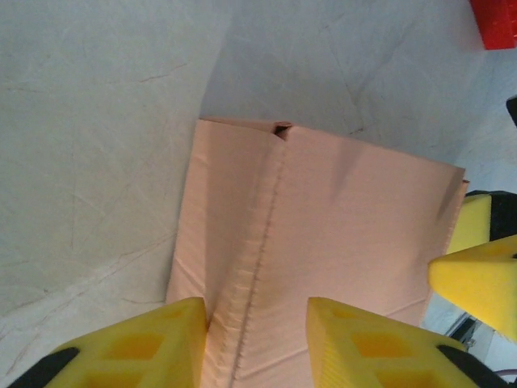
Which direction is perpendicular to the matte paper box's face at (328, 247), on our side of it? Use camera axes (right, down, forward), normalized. x=0.62, y=0.24, z=-0.74
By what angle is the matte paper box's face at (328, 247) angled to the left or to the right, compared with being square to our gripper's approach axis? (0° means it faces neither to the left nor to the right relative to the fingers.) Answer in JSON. {"direction": "right", "degrees": 38}
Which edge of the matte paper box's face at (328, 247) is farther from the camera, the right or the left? Right
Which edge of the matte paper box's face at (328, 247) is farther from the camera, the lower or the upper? Lower
